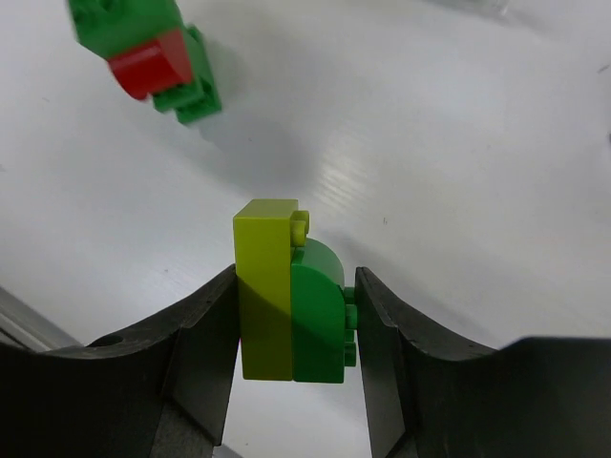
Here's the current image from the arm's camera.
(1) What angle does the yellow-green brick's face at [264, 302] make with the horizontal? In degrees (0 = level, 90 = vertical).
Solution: 16°.
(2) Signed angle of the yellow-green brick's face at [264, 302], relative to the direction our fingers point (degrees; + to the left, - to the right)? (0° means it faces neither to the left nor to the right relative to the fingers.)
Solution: 5
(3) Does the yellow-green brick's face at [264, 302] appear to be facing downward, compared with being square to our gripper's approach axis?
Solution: No.
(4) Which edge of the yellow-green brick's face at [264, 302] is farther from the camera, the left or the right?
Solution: Left.
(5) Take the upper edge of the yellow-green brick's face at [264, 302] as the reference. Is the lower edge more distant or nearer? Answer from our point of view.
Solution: More distant.
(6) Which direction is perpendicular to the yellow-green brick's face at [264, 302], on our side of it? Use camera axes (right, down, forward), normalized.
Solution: [-0.10, 0.26, -0.96]
